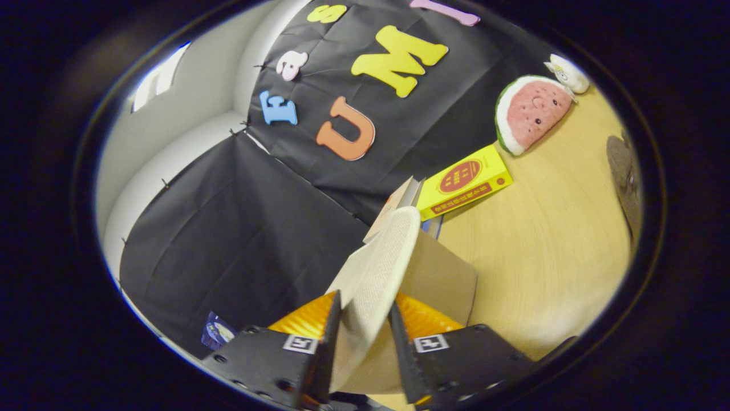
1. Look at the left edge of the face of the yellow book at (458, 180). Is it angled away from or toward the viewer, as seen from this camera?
Away.
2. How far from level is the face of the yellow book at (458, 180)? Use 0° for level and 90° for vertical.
10 degrees.
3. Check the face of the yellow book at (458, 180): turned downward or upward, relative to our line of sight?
Up.
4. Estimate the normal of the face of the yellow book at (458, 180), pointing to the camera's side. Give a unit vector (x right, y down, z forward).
[-0.72, -0.64, -0.25]
